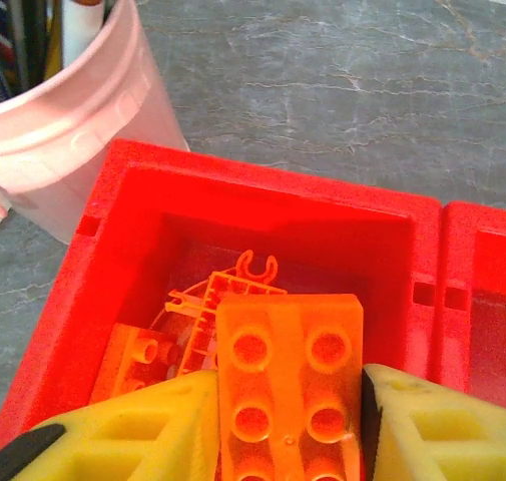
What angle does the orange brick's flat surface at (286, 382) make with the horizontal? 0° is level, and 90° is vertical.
26 degrees

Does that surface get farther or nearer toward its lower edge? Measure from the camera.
Farther

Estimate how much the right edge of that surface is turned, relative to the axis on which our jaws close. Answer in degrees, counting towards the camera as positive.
-2

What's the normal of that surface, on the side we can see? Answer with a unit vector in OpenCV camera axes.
(-0.06, 0.10, -0.99)

